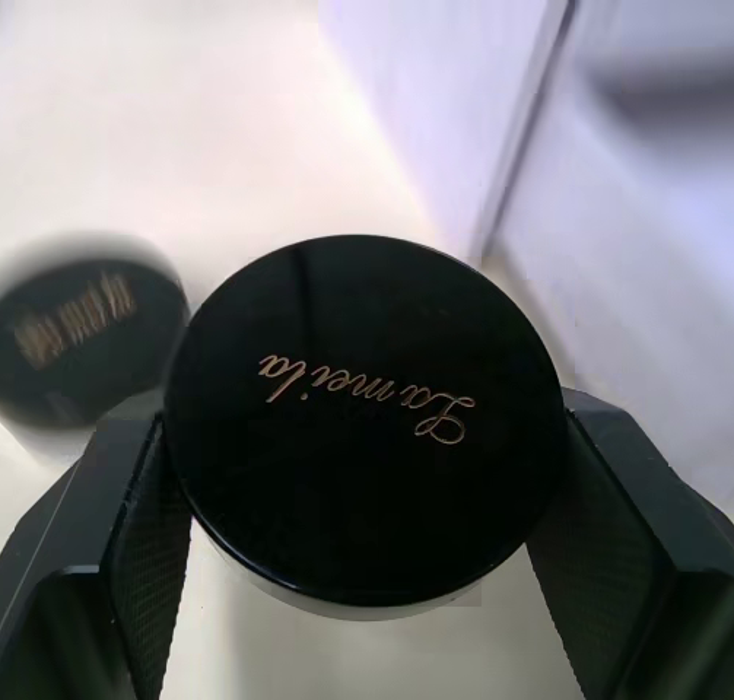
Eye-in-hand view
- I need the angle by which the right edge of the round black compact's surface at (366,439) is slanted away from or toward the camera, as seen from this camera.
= 7 degrees away from the camera.
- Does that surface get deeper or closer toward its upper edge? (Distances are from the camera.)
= Deeper.
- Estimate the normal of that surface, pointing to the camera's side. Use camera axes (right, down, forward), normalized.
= [0.11, -0.44, -0.89]
